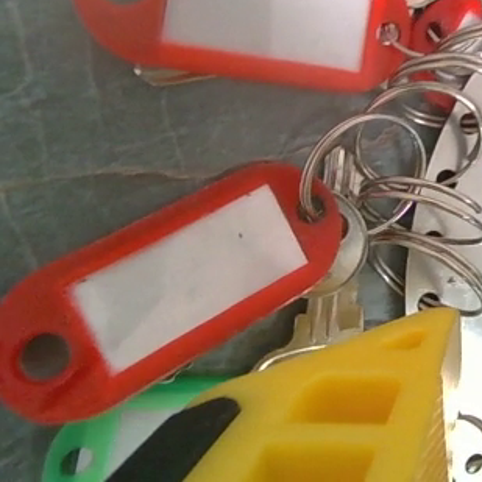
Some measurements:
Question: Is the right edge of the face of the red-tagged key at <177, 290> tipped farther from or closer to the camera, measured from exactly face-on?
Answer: Farther from the camera

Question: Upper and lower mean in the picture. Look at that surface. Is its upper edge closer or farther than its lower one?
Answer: Closer

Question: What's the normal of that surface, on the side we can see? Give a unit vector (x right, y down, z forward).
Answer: (0.31, 0.08, -0.95)

